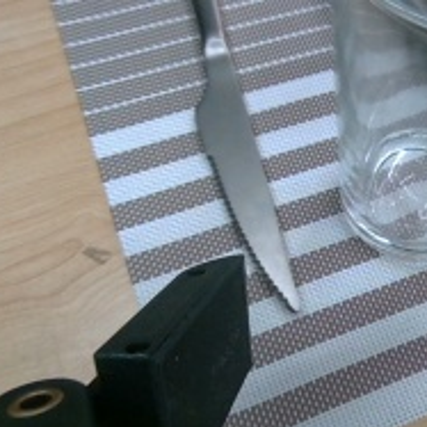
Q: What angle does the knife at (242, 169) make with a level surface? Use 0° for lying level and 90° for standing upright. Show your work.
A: Ends: upper (194, 1); lower (283, 313)
Axis, lower to upper (right, down, forward): (-0.19, -0.84, 0.50)
Up: (-0.23, -0.45, -0.86)
Result: 1°
